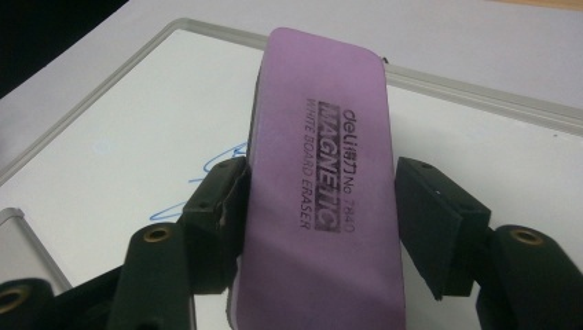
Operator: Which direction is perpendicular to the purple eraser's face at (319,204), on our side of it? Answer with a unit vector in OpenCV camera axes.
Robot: (0.18, -0.38, -0.91)
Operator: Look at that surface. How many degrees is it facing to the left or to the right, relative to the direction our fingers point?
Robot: 13° right
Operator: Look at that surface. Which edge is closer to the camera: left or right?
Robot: left
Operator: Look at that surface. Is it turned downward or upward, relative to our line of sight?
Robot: up
